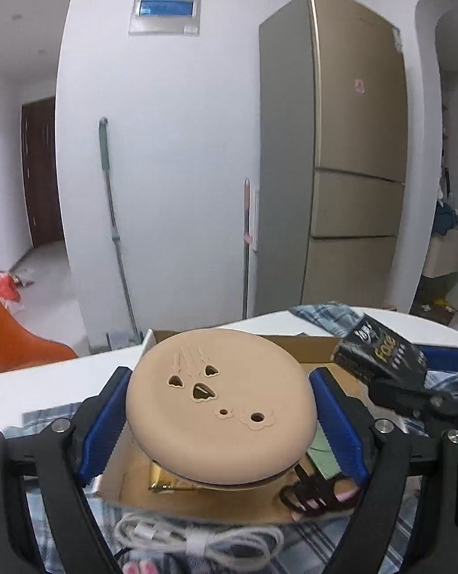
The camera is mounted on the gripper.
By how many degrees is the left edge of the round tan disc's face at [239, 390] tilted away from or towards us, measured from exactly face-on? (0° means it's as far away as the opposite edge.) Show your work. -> Normal (right, down, forward): [0.08, -0.85, -0.52]
Result: 8 degrees towards
